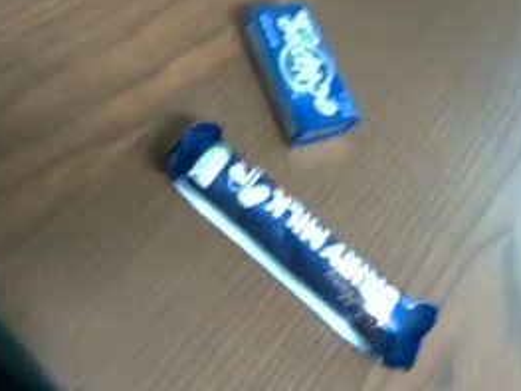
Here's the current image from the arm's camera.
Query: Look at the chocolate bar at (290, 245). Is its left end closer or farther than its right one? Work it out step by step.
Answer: Ends: left (175, 145); right (418, 356)
Axis, right to left (right, down, forward): [-0.76, -0.64, -0.10]
Result: closer
